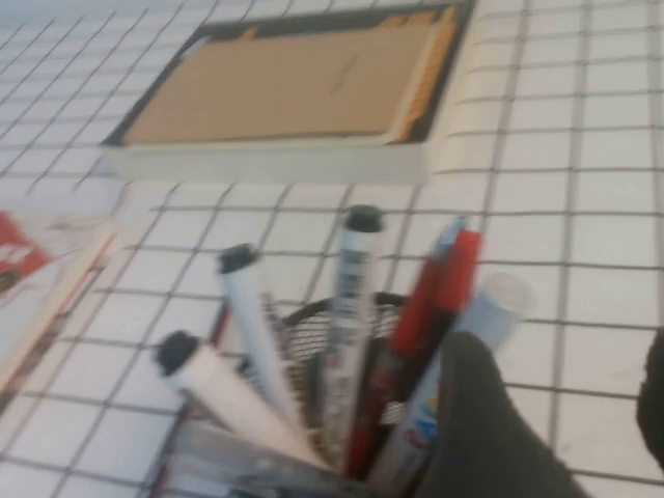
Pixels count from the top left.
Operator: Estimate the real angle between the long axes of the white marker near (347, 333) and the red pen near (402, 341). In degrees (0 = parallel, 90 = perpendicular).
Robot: 17 deg
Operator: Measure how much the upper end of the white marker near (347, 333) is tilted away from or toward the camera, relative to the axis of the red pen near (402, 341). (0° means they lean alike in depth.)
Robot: away from the camera by 12 deg
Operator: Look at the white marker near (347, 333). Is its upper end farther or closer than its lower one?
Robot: closer
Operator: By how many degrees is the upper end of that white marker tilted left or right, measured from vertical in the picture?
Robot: right by 7 deg
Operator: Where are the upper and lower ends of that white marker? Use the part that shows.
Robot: (363, 205) and (330, 469)
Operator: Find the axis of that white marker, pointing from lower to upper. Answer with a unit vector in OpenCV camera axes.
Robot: [0.11, -0.95, -0.31]
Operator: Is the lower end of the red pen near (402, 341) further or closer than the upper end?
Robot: further
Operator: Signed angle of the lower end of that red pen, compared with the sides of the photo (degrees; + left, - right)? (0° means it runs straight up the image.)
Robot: 24
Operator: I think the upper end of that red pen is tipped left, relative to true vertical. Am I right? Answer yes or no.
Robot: no
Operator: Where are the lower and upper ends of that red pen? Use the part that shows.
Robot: (343, 472) and (459, 216)
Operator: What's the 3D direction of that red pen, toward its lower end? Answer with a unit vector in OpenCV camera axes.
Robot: [-0.28, 0.82, 0.50]
